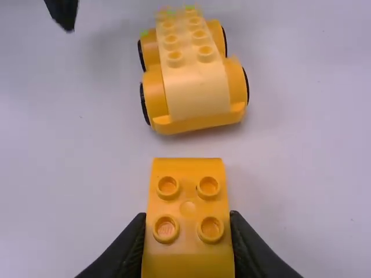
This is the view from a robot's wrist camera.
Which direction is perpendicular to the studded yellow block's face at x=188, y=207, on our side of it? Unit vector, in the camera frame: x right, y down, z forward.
x=-0.01, y=-0.61, z=-0.79

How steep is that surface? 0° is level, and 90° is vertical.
6 degrees

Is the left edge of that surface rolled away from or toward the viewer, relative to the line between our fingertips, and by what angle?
0 degrees

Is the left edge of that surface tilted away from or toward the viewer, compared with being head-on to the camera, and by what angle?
0 degrees

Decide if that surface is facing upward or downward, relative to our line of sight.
upward

